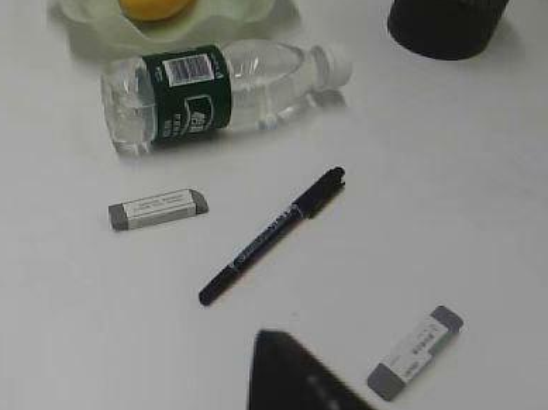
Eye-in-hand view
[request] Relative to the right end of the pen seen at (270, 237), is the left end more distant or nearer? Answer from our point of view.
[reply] Nearer
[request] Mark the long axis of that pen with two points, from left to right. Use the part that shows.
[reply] (199, 301) and (344, 171)
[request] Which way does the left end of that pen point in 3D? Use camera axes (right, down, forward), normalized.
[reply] x=-0.61, y=0.55, z=-0.57
